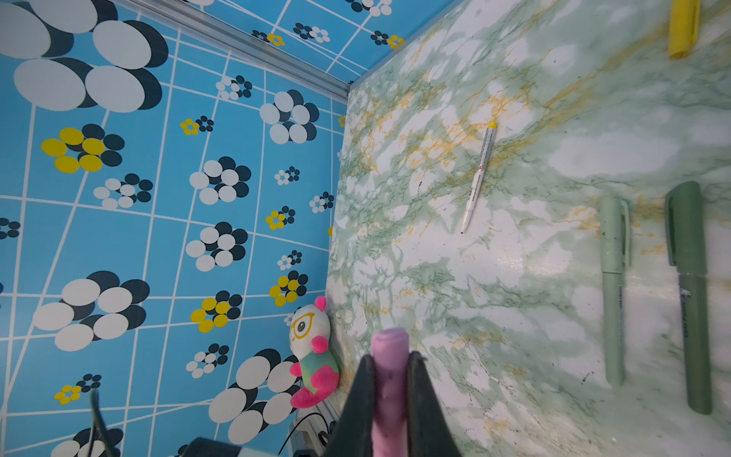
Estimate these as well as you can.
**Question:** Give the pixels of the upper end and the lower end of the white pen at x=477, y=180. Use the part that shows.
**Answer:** x=494, y=121 and x=462, y=233

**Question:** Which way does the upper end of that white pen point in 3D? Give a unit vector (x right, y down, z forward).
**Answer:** x=0.21, y=-0.95, z=-0.21

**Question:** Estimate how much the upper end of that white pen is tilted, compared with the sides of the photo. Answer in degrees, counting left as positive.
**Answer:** -16

